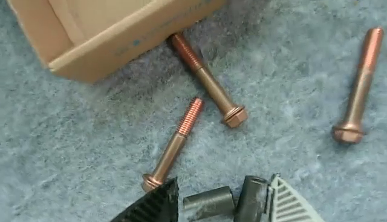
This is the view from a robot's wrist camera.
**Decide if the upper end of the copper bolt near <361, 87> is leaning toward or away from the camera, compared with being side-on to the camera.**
Away

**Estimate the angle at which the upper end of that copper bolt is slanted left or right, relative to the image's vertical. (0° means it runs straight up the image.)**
Right by 14°

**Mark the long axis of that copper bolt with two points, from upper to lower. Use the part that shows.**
<376, 27> and <346, 143>

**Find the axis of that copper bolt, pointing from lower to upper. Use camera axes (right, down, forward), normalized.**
[0.24, -0.97, 0.09]

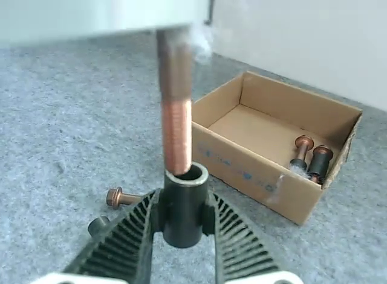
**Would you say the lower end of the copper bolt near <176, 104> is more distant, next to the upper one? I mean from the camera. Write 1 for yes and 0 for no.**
1

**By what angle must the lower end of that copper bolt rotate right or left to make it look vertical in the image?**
Turn it left by 2°

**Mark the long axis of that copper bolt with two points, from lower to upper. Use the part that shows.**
<178, 174> and <172, 27>

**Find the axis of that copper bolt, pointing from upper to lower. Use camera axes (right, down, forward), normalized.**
[-0.01, 0.77, 0.63]

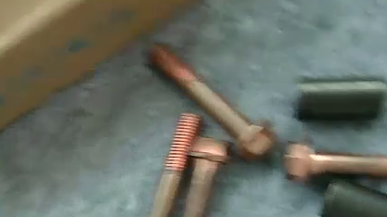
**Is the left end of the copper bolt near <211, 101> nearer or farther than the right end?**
Farther

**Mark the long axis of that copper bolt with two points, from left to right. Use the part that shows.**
<152, 47> and <267, 153>

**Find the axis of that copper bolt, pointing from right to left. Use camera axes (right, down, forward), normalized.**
[-0.67, -0.61, 0.43]

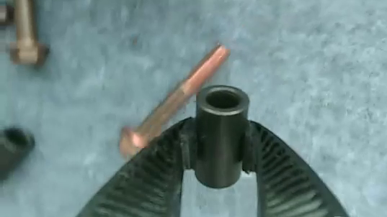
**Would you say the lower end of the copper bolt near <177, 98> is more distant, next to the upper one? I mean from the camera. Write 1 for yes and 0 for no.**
1

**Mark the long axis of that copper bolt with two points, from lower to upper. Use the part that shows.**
<121, 154> and <227, 47>

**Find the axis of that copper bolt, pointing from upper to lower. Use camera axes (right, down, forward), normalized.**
[-0.69, 0.70, 0.20]

